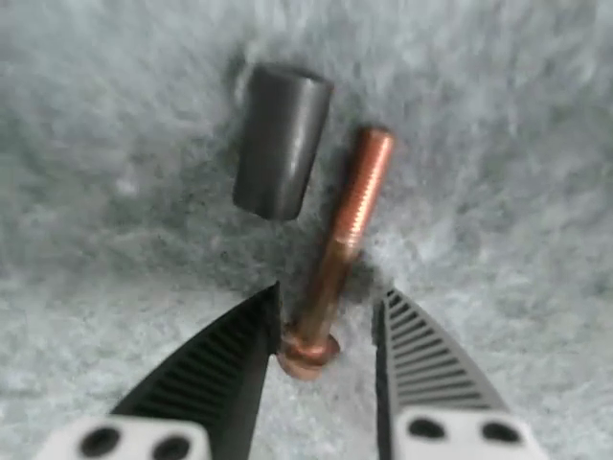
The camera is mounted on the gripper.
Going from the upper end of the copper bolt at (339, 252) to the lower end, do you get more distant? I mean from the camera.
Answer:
Yes.
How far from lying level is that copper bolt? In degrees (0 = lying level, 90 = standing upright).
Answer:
3 deg.
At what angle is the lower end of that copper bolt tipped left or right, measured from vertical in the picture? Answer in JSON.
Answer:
{"direction": "left", "degrees": 19}
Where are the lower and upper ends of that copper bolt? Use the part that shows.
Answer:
(297, 377) and (382, 129)
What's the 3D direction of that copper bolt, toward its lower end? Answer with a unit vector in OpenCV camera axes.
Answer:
[-0.27, 0.89, 0.36]
